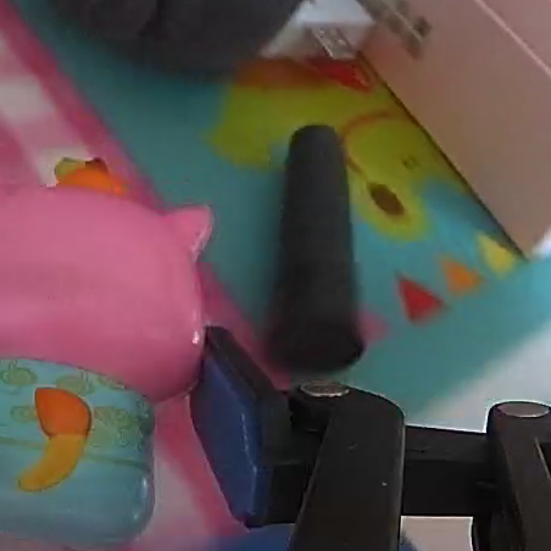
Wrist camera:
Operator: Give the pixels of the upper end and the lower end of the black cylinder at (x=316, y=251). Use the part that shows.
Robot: (x=316, y=124) and (x=312, y=378)
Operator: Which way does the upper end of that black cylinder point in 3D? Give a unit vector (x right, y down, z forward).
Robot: x=0.04, y=-0.72, z=0.69
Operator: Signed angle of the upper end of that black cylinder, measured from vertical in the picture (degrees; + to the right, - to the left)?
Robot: 1
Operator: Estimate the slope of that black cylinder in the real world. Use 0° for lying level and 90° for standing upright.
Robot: 1°
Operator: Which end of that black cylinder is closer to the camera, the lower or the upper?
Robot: lower
